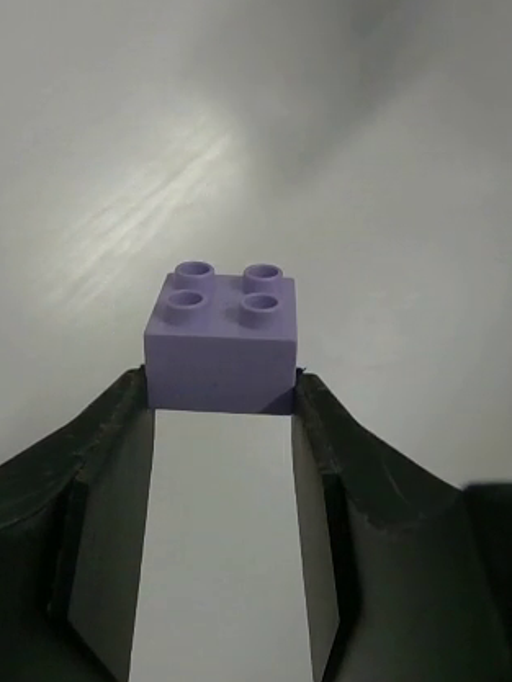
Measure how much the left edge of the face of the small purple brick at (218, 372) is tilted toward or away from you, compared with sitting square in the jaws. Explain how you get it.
Normal (right, down, forward): [0.00, 0.57, -0.82]
Line between the fingertips: [1.00, -0.01, 0.01]
Result: 1° away

